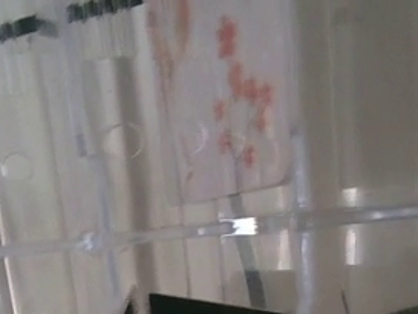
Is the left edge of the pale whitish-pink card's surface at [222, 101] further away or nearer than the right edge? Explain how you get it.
Normal (right, down, forward): x=0.15, y=-0.11, z=-0.98
Result: Nearer
